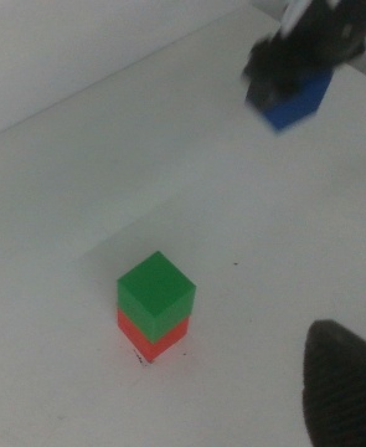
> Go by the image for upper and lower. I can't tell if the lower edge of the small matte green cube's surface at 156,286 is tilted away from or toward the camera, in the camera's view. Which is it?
toward the camera
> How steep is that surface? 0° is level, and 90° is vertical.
1°
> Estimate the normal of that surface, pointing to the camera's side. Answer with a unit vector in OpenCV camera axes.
(0.06, -0.57, -0.82)
